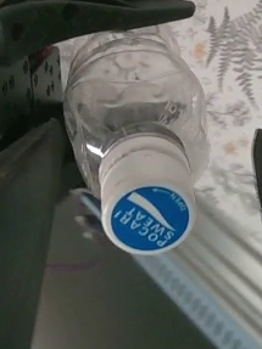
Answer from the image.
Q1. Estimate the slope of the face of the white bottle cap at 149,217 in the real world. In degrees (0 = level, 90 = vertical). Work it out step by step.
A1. Normal (right, down, forward): (0.01, 0.52, -0.85)
Up: (-0.79, 0.18, -0.59)
Result: 54°

